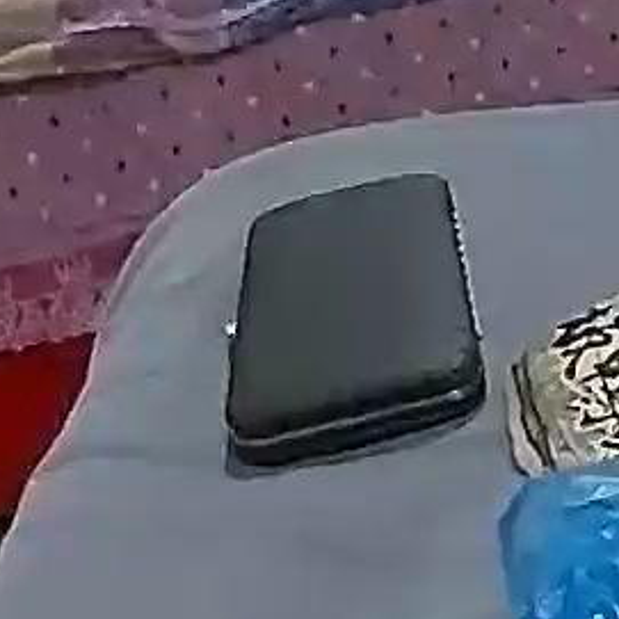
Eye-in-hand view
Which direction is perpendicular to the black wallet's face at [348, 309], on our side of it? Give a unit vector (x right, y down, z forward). (-0.25, -0.86, -0.45)
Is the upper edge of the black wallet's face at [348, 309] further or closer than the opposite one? further
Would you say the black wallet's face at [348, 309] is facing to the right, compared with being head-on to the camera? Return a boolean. false
